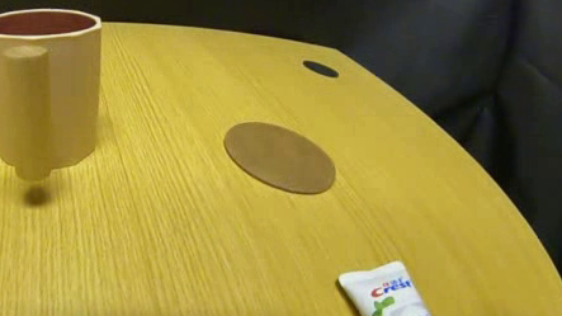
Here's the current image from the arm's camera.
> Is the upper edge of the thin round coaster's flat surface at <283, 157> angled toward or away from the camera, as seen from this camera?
away
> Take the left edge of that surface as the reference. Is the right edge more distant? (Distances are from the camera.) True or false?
true
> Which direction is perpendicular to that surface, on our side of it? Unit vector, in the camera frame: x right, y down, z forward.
x=0.36, y=-0.77, z=-0.53
